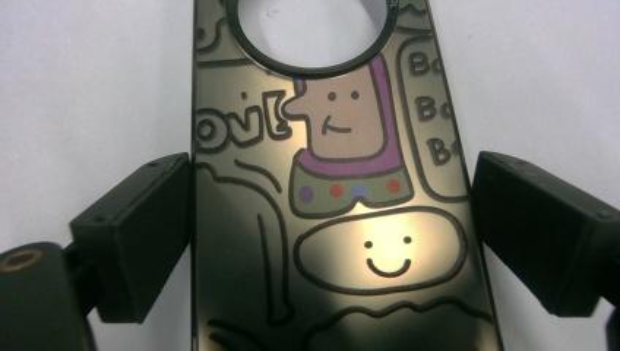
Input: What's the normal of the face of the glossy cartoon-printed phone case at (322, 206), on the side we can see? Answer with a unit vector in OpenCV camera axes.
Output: [0.03, -0.25, -0.97]
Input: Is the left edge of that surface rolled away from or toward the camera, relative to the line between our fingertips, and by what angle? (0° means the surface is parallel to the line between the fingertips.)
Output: 1° toward the camera
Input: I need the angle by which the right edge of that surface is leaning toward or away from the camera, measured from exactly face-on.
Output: 4° away from the camera
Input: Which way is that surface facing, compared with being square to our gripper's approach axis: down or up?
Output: up
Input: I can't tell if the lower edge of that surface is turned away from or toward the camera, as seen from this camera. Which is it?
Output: toward the camera
